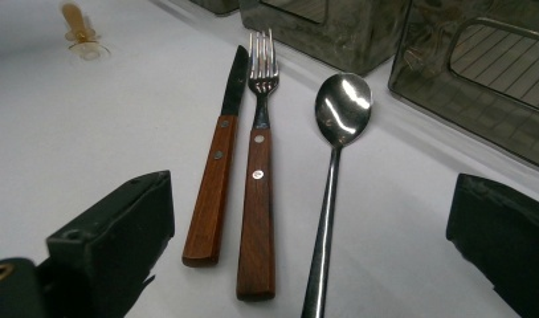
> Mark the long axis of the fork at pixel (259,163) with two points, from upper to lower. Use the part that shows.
(265,29) and (254,300)
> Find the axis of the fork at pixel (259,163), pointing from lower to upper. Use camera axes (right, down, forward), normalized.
(0.01, -0.73, 0.68)
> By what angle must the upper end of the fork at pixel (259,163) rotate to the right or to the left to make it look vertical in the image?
turn it to the left by 2 degrees
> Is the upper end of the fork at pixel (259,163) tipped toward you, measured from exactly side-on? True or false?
false
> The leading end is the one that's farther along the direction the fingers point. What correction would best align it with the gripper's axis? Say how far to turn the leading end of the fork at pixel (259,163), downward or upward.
turn it downward by 29 degrees
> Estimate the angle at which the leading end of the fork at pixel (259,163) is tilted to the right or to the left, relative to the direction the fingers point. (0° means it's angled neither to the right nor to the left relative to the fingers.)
to the left by 1 degree
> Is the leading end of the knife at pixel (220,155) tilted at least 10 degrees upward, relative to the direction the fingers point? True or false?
true
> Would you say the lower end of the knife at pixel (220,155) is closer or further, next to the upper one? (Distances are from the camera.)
closer
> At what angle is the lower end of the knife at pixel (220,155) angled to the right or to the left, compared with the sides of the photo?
to the left by 12 degrees
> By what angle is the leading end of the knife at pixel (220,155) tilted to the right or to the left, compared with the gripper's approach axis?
to the right by 1 degree
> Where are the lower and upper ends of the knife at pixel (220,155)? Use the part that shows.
(197,267) and (243,47)
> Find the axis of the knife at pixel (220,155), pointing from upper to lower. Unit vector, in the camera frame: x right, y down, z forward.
(-0.03, 0.73, -0.68)
